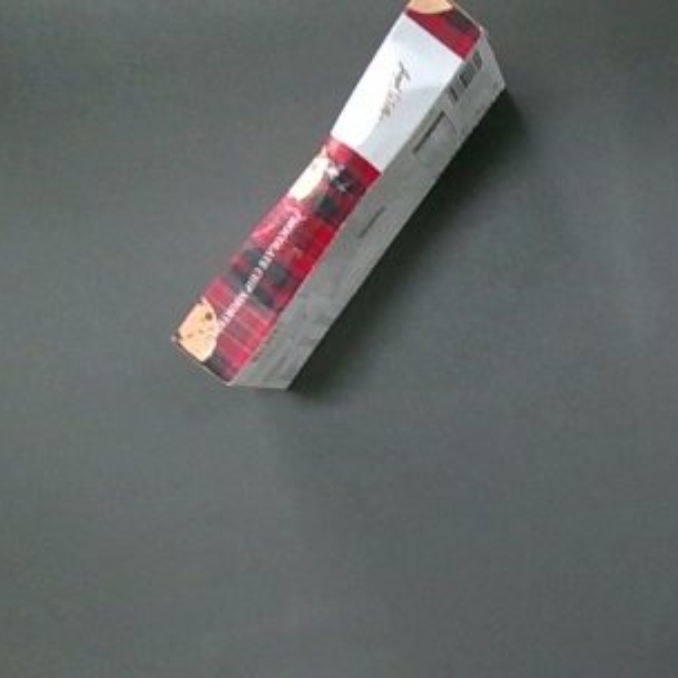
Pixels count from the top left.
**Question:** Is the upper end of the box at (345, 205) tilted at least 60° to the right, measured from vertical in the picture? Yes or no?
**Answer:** No

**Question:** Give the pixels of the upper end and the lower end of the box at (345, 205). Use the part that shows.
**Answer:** (477, 24) and (219, 379)

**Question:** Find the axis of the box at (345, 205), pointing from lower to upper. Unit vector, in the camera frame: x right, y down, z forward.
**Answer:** x=0.59, y=-0.80, z=-0.13

